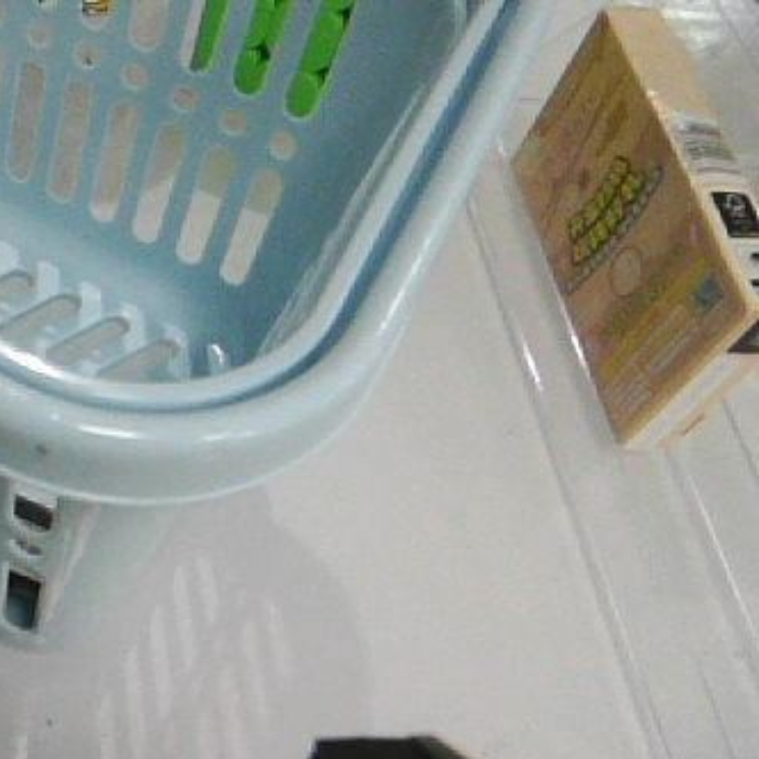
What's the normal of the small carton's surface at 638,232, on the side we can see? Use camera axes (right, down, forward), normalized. (-0.91, -0.02, -0.41)
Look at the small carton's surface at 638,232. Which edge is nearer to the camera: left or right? right
